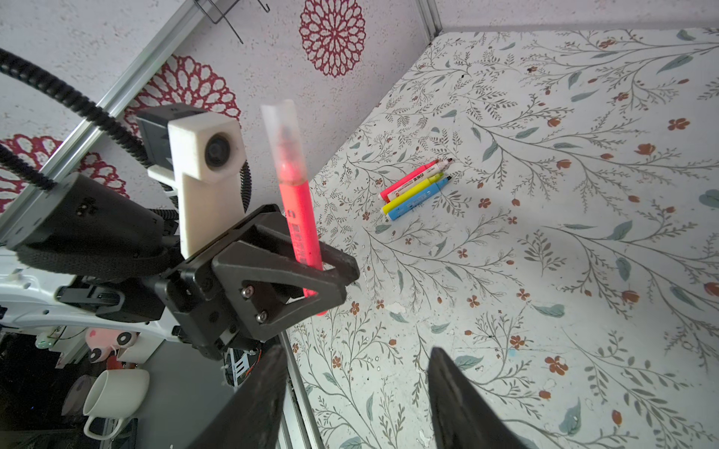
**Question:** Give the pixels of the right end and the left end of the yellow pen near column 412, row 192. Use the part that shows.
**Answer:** column 443, row 172 and column 382, row 211

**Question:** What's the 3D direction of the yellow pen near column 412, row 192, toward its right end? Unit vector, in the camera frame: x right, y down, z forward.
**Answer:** x=0.83, y=-0.49, z=-0.26

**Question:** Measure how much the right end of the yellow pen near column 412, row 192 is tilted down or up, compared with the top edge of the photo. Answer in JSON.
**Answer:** {"direction": "up", "degrees": 32}

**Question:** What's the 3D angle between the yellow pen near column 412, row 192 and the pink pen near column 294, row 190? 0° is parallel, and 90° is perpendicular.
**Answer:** 60 deg

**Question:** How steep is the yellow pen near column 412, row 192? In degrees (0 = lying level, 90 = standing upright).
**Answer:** 1 deg

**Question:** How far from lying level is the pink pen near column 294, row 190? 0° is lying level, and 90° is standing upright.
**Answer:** 53 deg

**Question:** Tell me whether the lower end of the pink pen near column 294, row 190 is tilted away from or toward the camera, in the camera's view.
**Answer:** Away

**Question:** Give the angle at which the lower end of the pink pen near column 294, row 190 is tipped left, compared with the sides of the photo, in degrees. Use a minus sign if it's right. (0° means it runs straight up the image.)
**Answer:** -11

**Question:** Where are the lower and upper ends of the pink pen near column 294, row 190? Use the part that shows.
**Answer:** column 311, row 272 and column 277, row 101

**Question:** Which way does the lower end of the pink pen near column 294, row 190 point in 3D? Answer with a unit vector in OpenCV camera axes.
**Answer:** x=0.07, y=0.86, z=0.50

